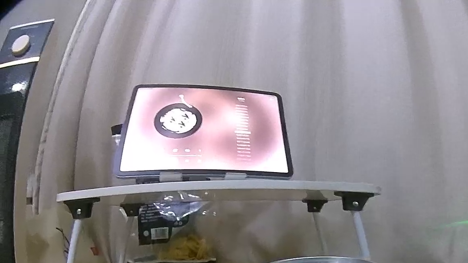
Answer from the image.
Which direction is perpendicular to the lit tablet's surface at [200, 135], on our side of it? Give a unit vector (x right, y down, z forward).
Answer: [0.20, -0.64, -0.74]
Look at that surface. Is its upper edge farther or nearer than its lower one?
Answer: Farther.
